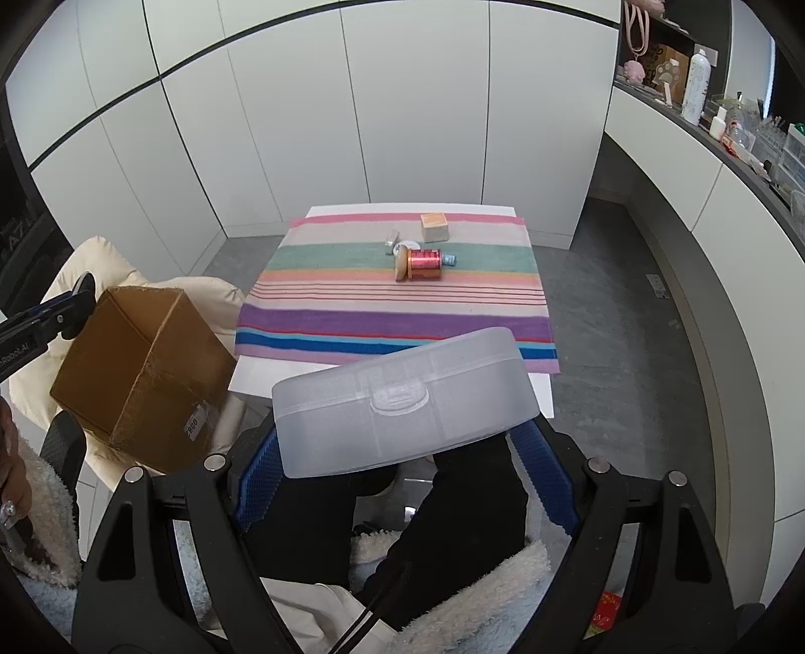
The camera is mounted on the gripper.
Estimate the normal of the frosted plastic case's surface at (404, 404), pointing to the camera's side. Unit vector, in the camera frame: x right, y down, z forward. (-0.06, -0.34, -0.94)
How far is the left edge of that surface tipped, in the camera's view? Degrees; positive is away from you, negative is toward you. 3
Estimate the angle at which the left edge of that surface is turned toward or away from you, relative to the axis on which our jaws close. 4 degrees away
